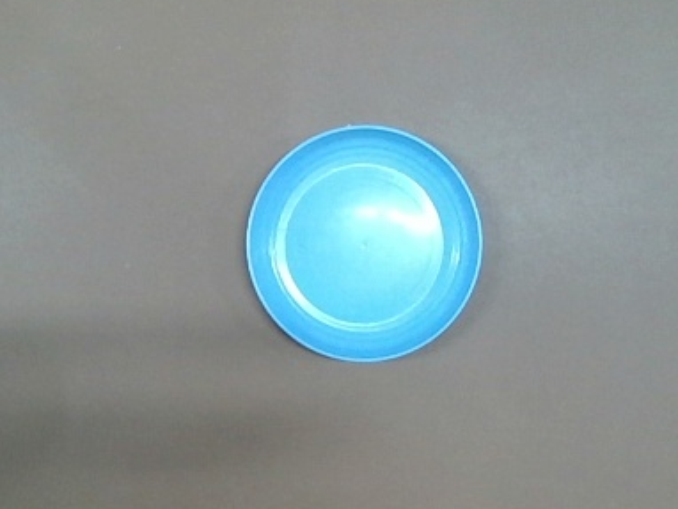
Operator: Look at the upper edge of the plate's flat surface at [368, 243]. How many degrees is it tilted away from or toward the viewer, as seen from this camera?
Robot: Away by 1°.
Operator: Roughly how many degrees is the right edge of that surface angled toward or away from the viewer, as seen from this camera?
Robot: 0°.
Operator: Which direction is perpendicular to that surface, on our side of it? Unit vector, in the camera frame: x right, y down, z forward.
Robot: [-0.04, 0.01, -1.00]
